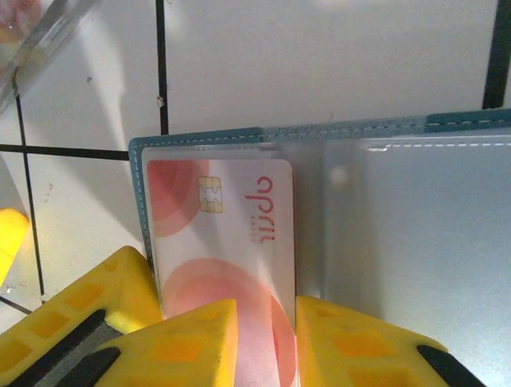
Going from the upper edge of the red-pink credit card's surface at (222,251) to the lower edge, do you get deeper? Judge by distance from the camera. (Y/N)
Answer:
Y
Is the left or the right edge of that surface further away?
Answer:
The left edge.
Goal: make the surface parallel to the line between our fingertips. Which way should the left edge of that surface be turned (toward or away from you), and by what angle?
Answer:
Turn it 24 degrees toward me.
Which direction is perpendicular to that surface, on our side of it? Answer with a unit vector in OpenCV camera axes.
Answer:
(-0.43, 0.19, -0.89)
